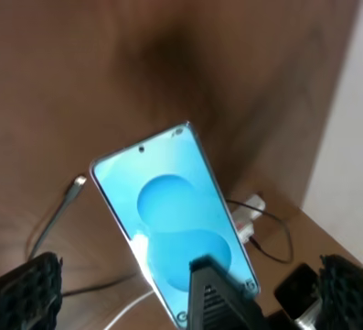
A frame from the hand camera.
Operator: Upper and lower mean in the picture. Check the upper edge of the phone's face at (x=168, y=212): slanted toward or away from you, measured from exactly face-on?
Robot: toward me
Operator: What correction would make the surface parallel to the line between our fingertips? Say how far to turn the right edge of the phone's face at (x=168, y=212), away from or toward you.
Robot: turn it 8° toward me
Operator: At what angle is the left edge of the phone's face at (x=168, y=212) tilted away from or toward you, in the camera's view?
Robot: 4° toward me
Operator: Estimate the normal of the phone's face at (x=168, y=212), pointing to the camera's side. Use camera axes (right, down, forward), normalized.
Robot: (0.11, 0.26, -0.96)
